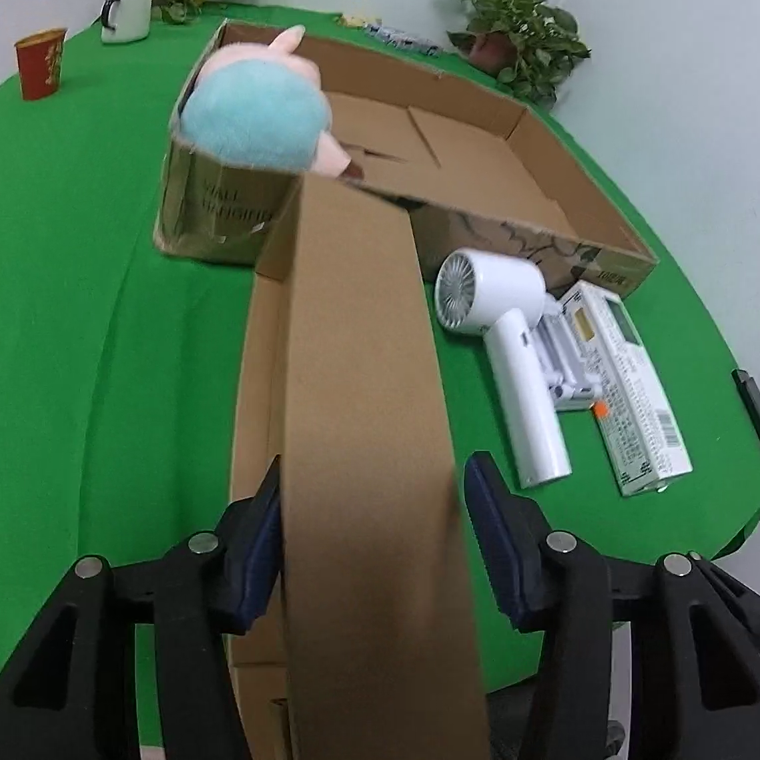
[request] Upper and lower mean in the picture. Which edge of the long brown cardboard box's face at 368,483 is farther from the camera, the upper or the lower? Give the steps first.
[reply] Normal (right, down, forward): (0.42, -0.51, -0.75)
Result: The upper edge.
